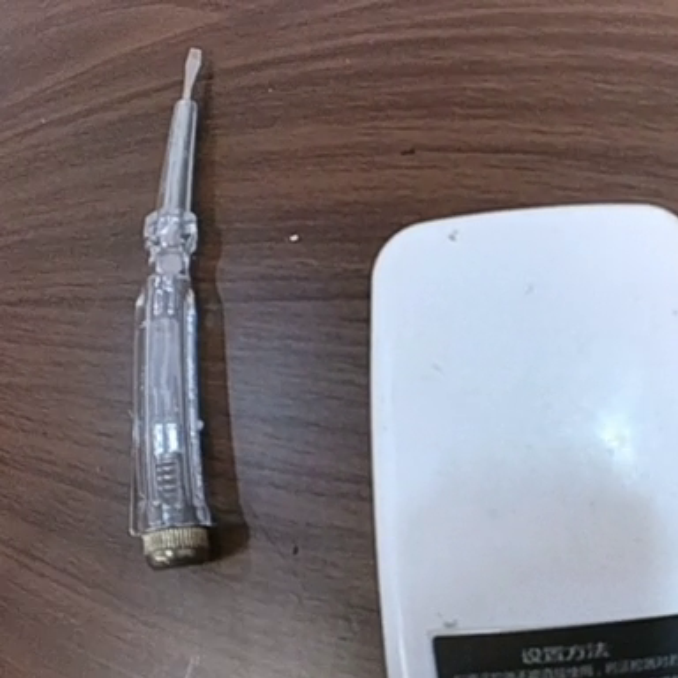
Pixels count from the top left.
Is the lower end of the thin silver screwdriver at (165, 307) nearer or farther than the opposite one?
Nearer.
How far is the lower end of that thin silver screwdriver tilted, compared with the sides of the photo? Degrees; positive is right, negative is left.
-2
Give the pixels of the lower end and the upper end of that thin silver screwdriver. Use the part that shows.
(180, 565) and (198, 48)
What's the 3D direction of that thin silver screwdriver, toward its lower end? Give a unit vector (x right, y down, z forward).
[0.11, 0.91, -0.40]
